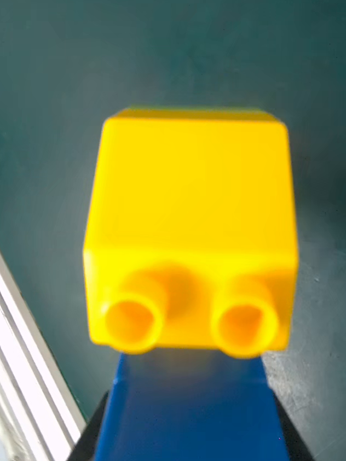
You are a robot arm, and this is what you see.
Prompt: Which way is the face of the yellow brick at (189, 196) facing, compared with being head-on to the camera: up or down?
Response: Up.

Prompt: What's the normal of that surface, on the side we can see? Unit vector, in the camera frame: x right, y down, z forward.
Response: x=-0.03, y=-0.43, z=-0.90

